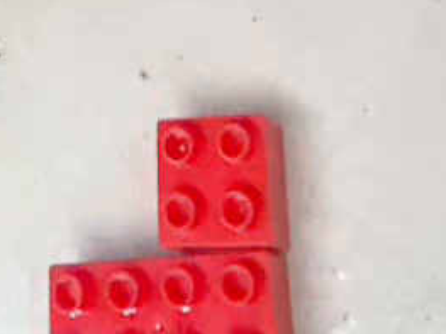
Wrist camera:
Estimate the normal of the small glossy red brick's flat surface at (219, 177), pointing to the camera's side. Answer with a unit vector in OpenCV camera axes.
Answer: (-0.26, -0.10, -0.96)
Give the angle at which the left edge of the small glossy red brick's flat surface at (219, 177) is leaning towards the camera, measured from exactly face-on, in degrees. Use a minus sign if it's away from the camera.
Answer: -15
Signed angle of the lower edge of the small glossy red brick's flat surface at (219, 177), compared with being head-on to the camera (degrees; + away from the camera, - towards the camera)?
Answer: -6
